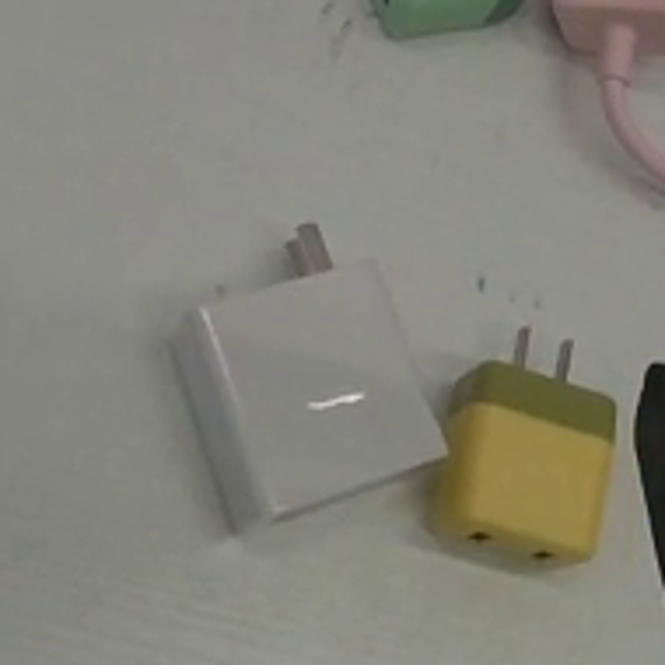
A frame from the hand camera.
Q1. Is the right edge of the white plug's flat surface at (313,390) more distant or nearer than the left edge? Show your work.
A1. Normal (right, down, forward): x=0.26, y=-0.31, z=-0.92
Result: More distant

